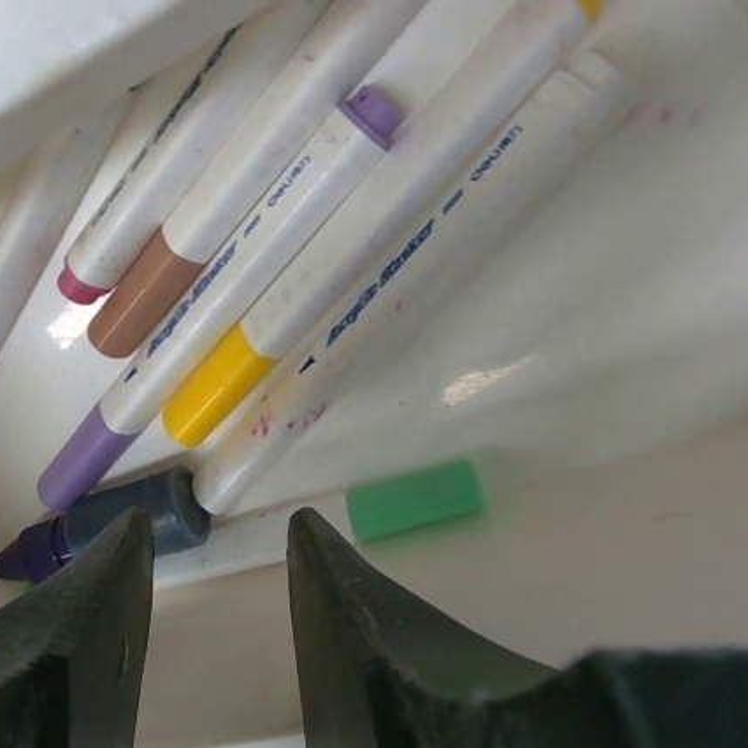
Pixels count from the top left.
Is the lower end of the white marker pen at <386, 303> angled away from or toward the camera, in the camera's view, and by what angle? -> 9 deg away
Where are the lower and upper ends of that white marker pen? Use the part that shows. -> <195, 499> and <614, 67>
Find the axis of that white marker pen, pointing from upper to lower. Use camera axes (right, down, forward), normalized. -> x=-0.69, y=0.69, z=0.21
